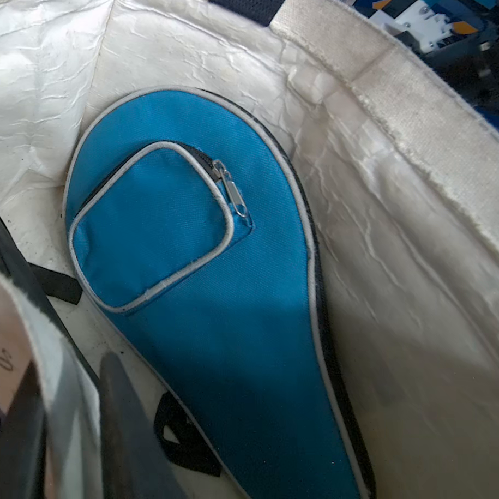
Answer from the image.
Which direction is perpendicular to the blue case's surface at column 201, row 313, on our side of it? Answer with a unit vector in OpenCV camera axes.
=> x=-0.31, y=0.33, z=-0.89
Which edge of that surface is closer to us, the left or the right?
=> The right edge.
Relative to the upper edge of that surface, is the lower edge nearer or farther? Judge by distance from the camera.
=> Farther.
